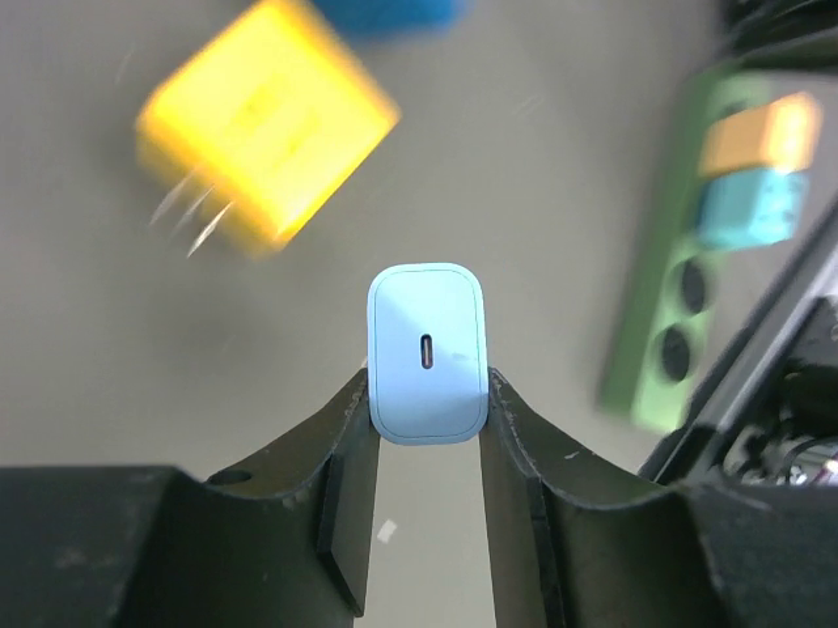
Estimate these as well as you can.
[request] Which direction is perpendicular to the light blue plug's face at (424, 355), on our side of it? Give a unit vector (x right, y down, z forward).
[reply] x=0.07, y=-0.14, z=-0.99
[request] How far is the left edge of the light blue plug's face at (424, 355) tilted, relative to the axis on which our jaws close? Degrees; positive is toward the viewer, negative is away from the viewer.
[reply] 6
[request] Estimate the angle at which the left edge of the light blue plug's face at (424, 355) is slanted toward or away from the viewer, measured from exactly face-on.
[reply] 5 deg toward
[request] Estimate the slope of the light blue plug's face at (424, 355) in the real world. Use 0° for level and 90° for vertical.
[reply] 26 deg
